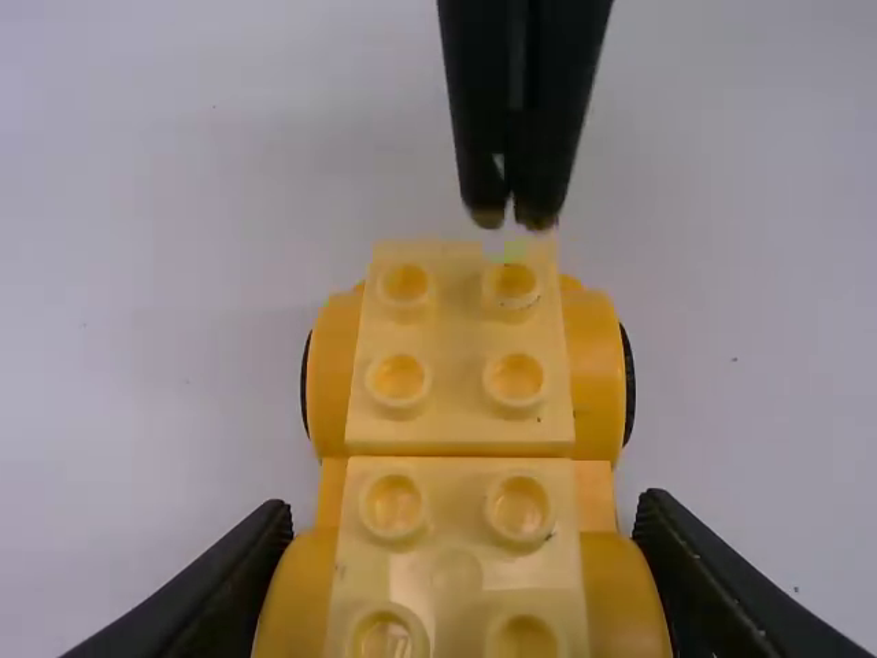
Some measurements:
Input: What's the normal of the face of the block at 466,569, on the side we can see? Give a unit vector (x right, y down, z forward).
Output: [-0.05, -0.50, -0.87]
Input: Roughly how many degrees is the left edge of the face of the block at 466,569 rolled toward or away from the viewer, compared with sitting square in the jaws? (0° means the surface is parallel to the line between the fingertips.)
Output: 1° away from the viewer.
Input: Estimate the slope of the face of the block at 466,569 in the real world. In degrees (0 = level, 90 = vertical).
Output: 3°.
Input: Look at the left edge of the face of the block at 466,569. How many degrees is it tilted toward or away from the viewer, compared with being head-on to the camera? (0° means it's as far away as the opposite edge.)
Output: 0°.
